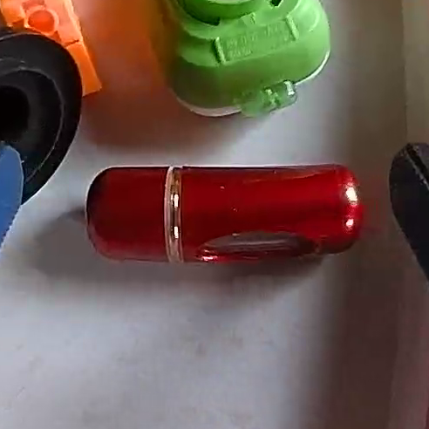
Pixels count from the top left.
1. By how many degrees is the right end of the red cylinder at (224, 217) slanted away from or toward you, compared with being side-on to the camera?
Toward me by 1°
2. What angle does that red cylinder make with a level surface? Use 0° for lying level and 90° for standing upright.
0°
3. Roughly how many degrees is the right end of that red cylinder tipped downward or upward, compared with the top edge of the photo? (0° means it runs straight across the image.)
Upward by 2°
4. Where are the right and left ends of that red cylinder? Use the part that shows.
(363, 207) and (85, 218)
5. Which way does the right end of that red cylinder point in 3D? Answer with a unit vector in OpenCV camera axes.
x=1.00, y=-0.03, z=-0.03
